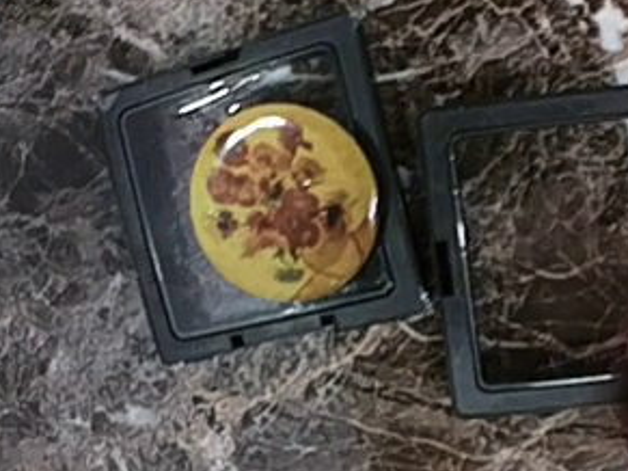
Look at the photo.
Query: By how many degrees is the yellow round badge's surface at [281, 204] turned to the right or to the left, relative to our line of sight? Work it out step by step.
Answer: Normal (right, down, forward): [-0.27, 0.24, -0.93]
Result: Left by 19 deg
